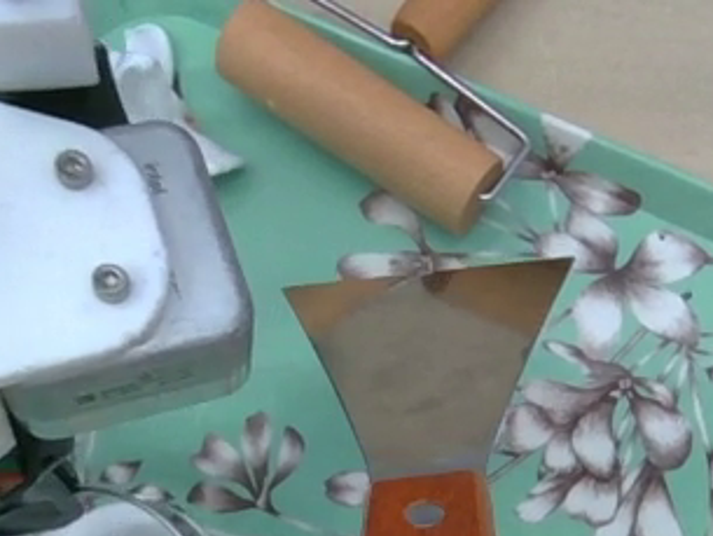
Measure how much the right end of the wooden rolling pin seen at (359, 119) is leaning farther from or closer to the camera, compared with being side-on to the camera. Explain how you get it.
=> Ends: right (488, 196); left (220, 36)
Axis, left to right (right, down, forward): (0.82, 0.48, -0.32)
Result: Closer by 23°.
